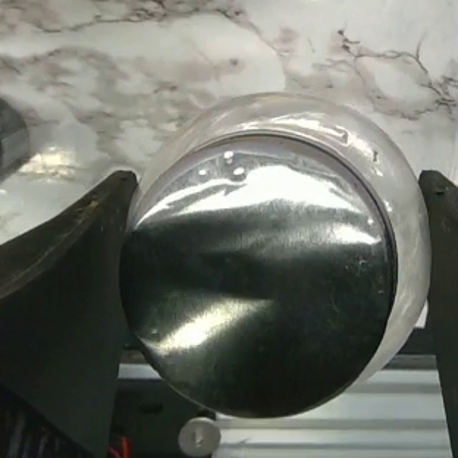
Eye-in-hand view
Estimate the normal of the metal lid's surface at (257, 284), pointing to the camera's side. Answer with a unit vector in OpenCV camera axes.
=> [-0.17, 0.21, -0.96]
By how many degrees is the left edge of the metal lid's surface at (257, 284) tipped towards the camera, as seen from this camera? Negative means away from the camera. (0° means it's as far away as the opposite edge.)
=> -8
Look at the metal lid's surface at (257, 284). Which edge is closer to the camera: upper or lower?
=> The upper edge
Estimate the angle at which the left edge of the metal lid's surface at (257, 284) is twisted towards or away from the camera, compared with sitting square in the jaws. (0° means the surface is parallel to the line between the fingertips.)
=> Away from the camera by 3 deg
